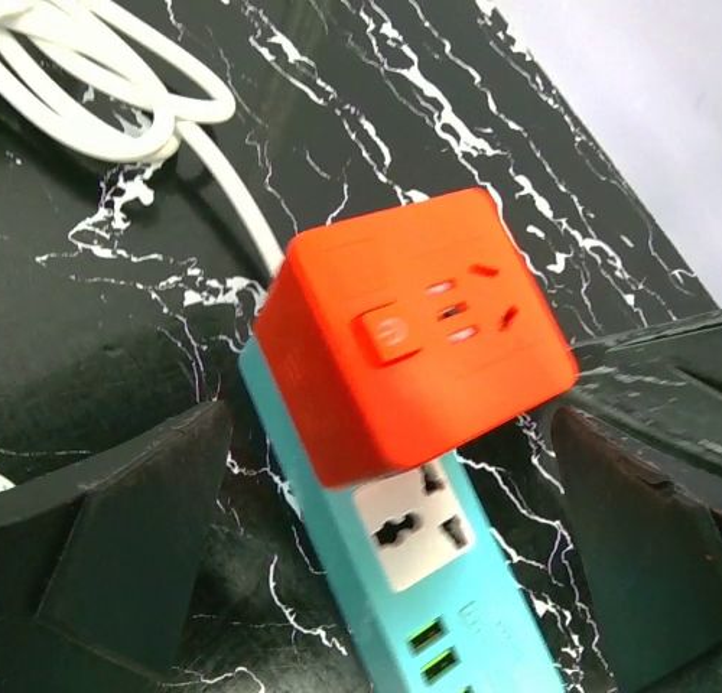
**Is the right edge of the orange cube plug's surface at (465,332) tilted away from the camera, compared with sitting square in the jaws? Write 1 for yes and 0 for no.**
1

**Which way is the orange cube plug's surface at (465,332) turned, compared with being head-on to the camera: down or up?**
up

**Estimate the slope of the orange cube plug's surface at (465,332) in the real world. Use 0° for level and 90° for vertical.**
6 degrees

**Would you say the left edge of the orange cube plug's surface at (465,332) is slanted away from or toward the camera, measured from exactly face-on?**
toward the camera

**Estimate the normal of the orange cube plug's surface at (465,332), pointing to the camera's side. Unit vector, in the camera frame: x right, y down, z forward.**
x=0.30, y=-0.28, z=-0.91

